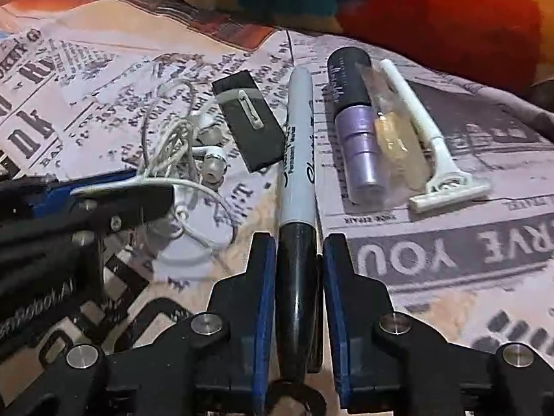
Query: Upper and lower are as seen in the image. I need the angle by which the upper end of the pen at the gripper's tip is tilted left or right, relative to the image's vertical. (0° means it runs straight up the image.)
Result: 1° right
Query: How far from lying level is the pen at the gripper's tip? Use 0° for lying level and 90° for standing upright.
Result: 17°
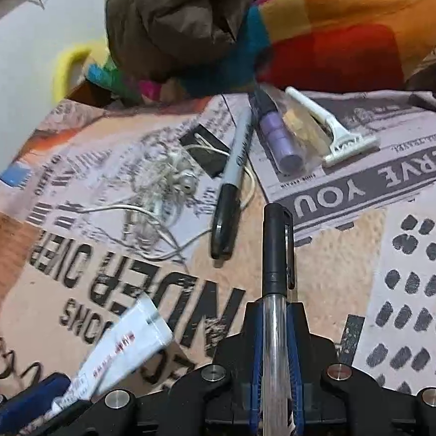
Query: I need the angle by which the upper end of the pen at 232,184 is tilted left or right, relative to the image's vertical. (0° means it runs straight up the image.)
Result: 11° right
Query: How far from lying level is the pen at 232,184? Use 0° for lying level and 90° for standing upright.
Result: 1°
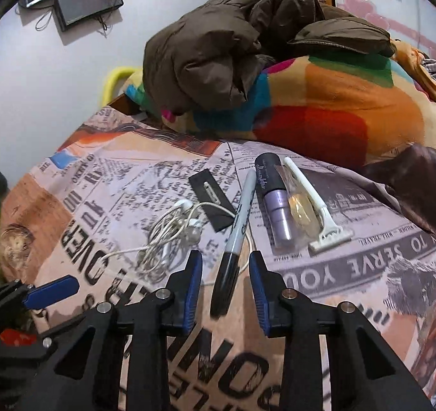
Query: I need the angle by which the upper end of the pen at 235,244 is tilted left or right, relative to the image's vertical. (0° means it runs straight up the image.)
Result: 14° right
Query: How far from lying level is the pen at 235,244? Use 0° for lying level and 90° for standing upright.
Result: 1°
